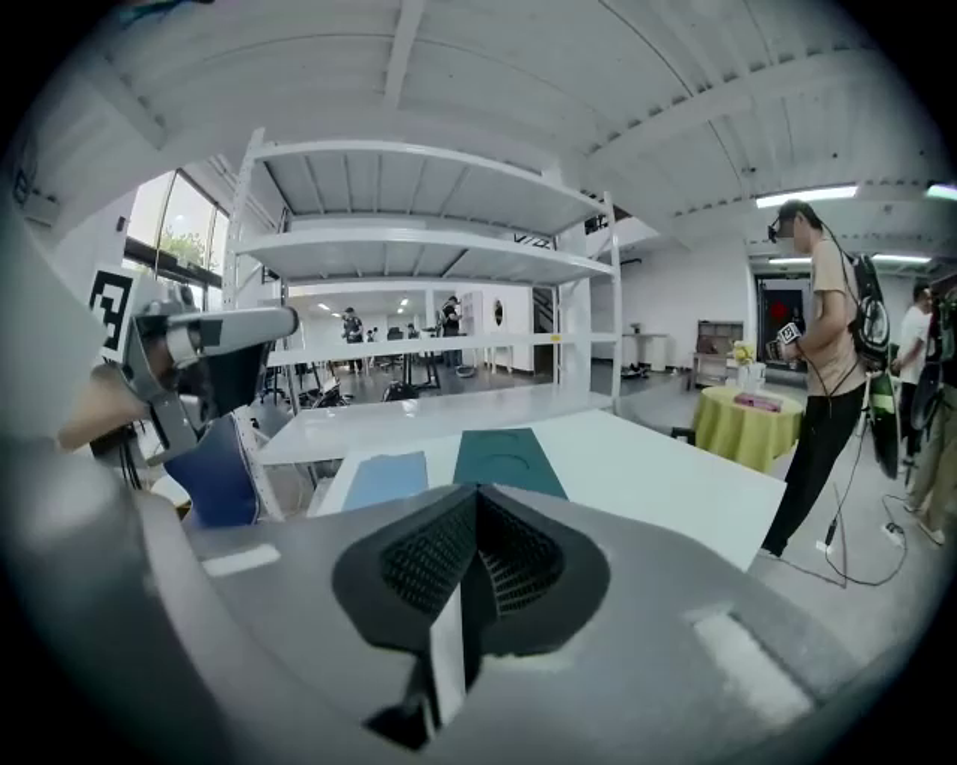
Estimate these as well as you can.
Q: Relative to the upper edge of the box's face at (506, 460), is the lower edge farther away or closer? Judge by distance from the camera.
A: closer
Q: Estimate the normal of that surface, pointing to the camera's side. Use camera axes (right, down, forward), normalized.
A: (0.00, -0.98, -0.21)
